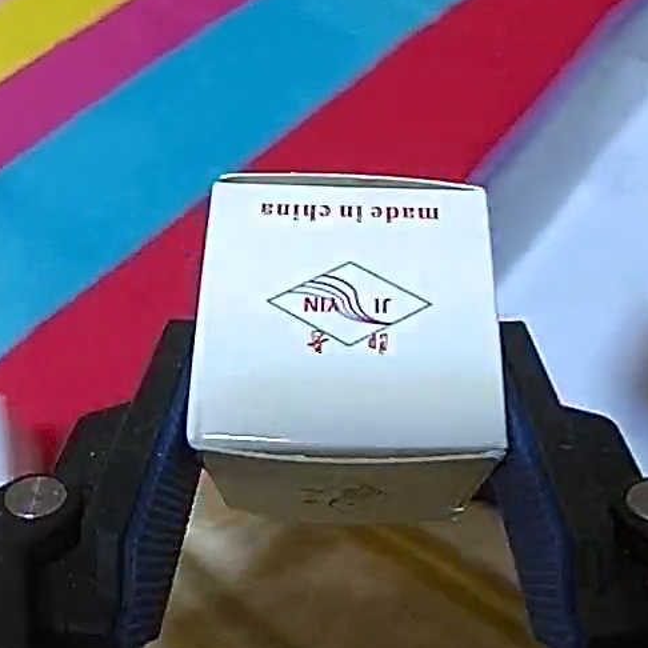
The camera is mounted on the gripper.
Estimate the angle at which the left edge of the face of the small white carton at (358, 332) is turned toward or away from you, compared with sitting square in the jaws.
0°
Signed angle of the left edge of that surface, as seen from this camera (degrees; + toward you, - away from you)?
2
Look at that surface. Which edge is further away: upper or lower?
Upper
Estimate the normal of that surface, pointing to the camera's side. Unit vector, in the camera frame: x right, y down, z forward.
x=-0.01, y=-0.38, z=-0.93
